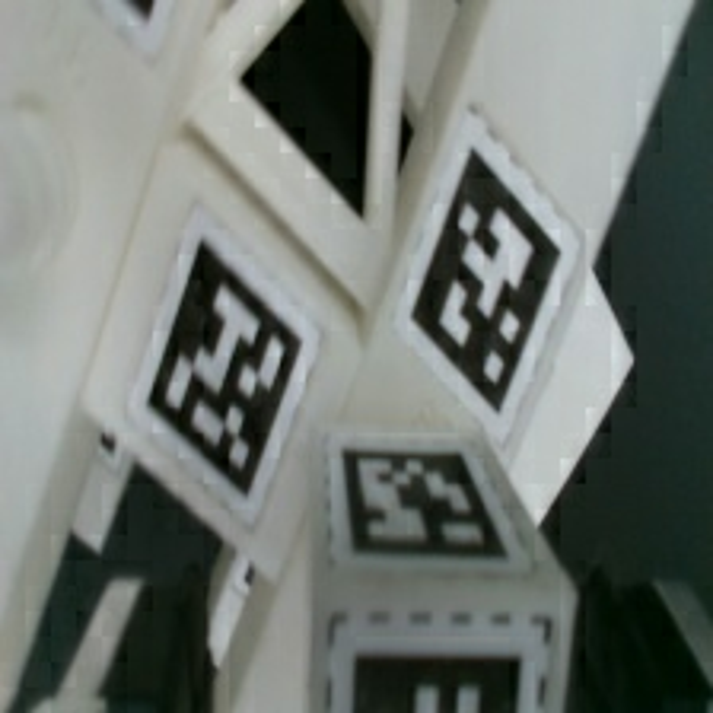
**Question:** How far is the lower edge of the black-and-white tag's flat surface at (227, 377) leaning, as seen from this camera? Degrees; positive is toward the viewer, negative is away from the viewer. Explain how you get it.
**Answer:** Normal (right, down, forward): (0.11, 0.27, -0.96)
Result: -17

